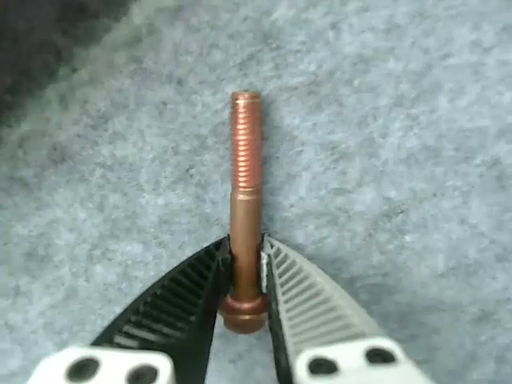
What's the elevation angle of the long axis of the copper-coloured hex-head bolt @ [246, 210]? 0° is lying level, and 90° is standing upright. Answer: 3 deg
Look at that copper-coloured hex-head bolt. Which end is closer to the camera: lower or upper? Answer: upper
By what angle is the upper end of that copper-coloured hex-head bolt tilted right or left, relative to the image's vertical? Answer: 0 deg
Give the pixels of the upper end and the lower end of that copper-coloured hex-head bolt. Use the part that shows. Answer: [245, 91] and [246, 333]
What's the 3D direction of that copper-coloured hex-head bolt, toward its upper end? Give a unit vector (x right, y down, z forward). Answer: (0.00, -0.96, -0.29)
